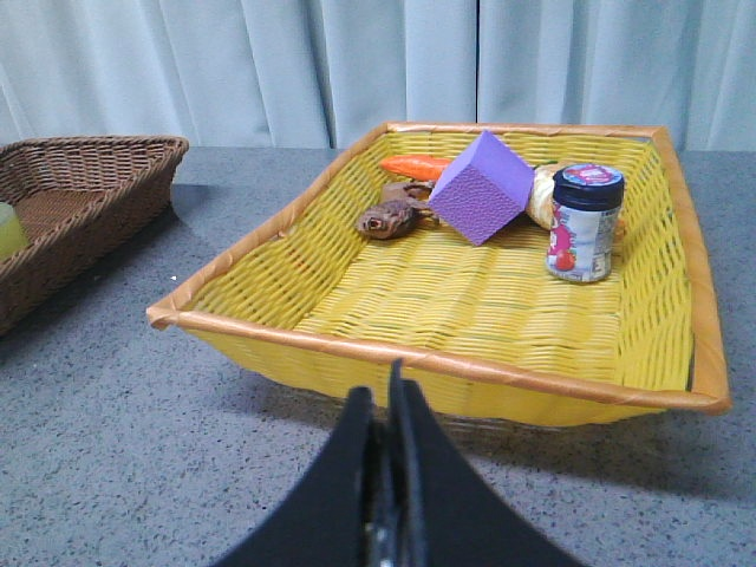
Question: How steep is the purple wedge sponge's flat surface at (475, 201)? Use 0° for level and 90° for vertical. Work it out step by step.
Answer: Normal (right, down, forward): [-0.29, 0.66, -0.69]
Up: [-0.07, -0.84, -0.53]
Result: 80 degrees.

